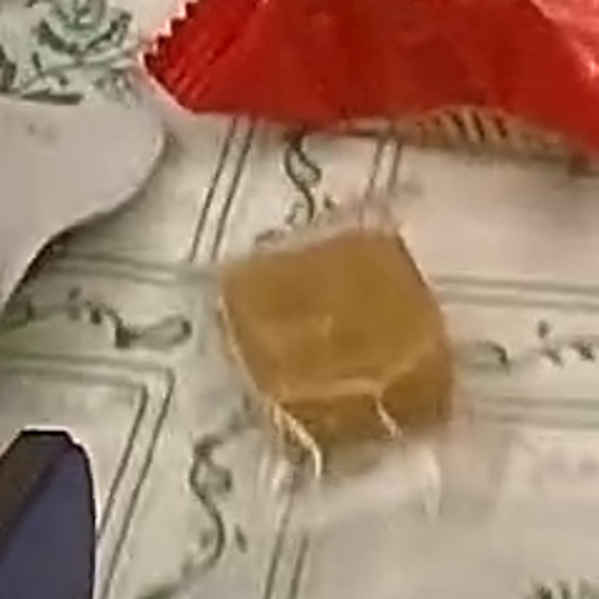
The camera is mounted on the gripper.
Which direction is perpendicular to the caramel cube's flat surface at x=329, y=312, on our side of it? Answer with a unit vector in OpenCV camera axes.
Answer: (-0.12, -0.58, -0.81)
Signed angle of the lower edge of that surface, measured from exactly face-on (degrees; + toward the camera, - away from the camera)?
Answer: 35
